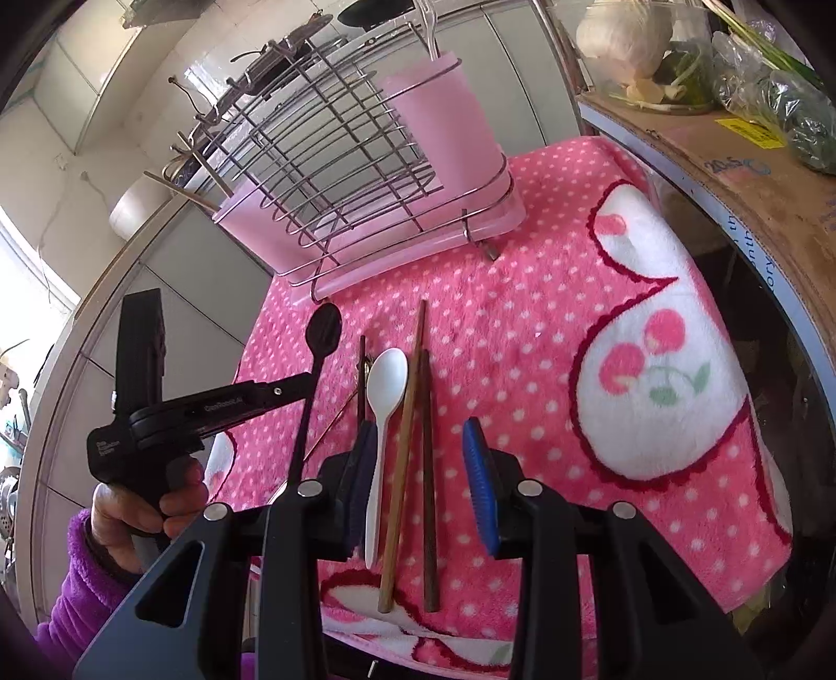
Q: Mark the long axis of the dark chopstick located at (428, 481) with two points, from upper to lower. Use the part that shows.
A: (424, 349) and (431, 611)
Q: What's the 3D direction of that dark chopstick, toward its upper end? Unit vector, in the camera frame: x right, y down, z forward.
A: x=-0.01, y=-0.74, z=0.67
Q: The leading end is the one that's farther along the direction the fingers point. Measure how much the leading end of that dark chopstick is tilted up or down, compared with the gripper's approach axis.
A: 35 degrees up
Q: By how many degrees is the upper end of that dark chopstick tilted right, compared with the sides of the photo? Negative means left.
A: -1
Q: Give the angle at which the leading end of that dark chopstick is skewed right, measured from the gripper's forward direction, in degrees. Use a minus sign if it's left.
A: -1
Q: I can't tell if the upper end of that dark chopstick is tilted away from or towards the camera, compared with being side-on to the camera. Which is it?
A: away
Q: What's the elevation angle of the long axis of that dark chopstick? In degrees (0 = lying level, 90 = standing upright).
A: 4 degrees
